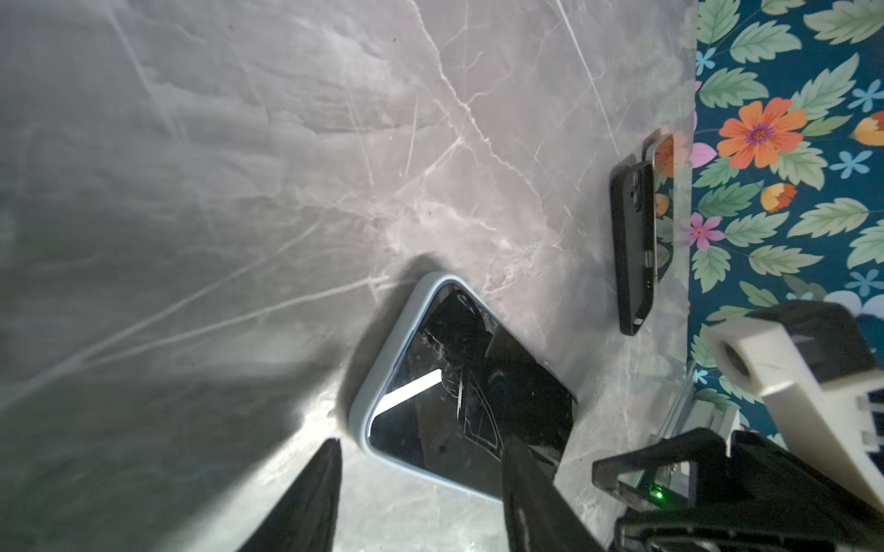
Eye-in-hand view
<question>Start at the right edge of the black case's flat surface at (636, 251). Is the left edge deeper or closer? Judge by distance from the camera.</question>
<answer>closer</answer>
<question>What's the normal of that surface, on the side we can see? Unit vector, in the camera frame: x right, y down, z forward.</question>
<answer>[0.70, 0.05, -0.71]</answer>
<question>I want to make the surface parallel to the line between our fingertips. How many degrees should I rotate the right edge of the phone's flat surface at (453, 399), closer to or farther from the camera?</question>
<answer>turn it 37° closer to the camera</answer>
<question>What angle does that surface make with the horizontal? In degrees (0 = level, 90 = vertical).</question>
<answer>3°</answer>
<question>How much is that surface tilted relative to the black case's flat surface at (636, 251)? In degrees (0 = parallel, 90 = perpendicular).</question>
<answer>4°</answer>
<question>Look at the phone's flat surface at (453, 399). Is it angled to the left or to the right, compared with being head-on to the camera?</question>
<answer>right</answer>
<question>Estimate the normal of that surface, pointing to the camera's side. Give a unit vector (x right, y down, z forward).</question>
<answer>[0.65, 0.05, -0.76]</answer>
